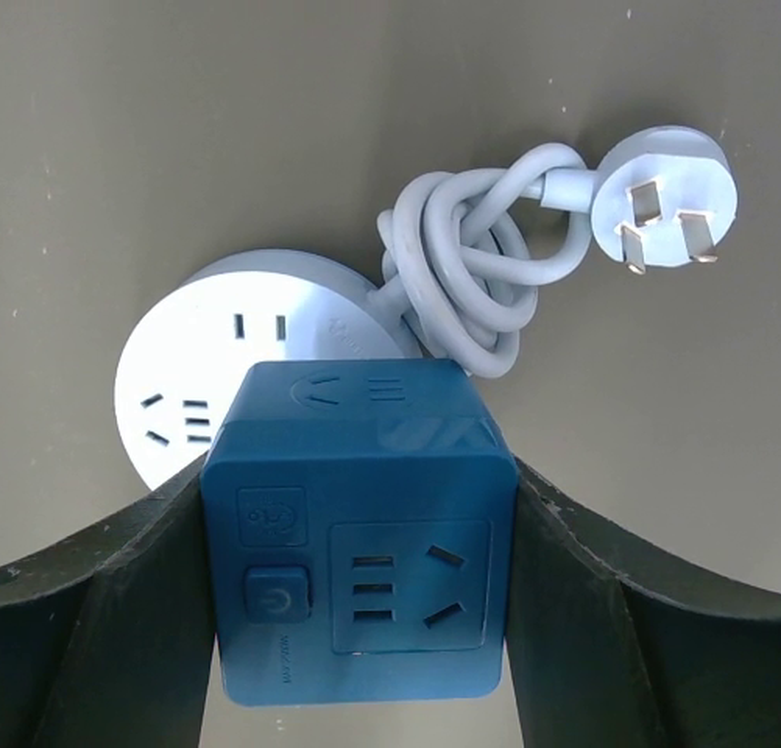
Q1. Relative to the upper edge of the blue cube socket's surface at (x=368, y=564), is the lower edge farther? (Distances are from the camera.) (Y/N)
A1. Y

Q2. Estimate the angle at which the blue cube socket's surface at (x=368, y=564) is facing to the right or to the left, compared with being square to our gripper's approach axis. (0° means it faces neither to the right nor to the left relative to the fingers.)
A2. to the right by 2°

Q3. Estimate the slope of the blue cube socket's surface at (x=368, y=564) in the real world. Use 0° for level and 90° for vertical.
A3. 10°

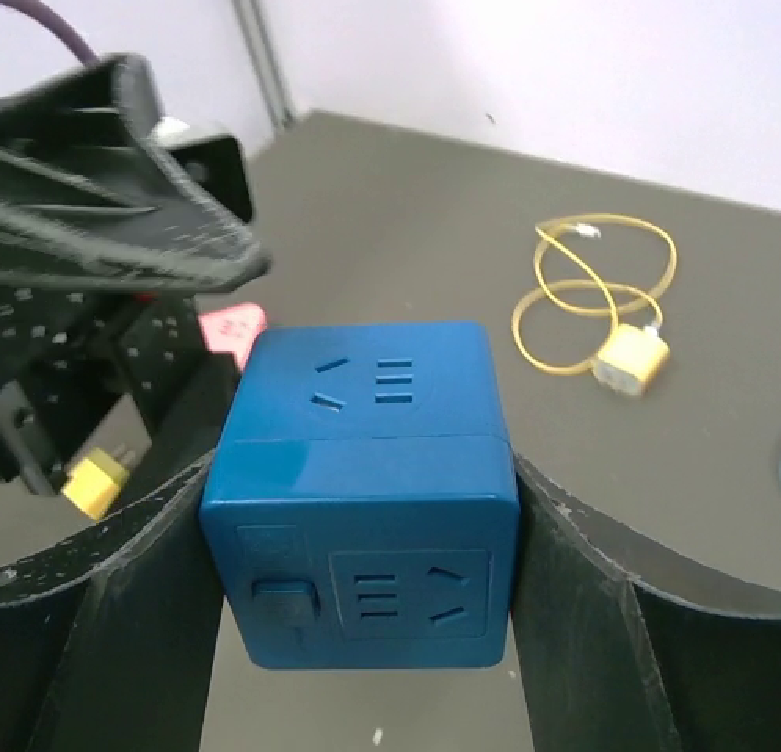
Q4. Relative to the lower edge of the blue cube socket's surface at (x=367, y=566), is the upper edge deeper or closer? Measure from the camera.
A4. closer

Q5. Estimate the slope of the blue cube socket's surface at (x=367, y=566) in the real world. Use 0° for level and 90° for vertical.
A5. 70°

